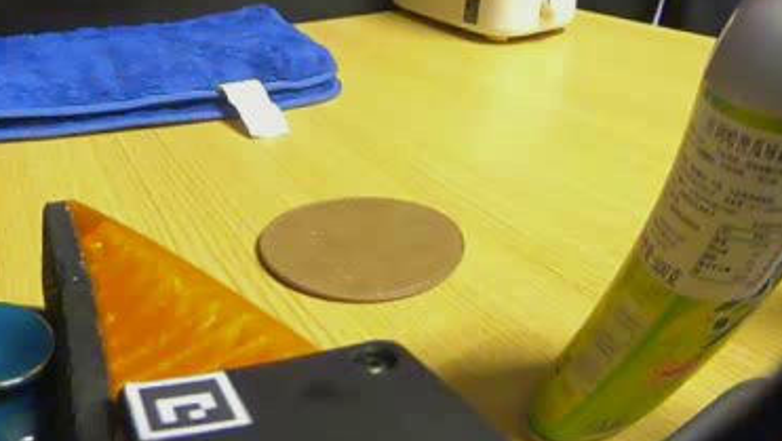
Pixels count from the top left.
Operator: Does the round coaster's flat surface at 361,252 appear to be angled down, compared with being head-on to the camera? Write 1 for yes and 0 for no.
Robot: 0
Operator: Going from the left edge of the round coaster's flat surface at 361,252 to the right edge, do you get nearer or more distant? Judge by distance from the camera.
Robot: more distant
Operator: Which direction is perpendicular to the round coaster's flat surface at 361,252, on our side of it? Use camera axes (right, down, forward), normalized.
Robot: [0.12, -0.85, -0.52]
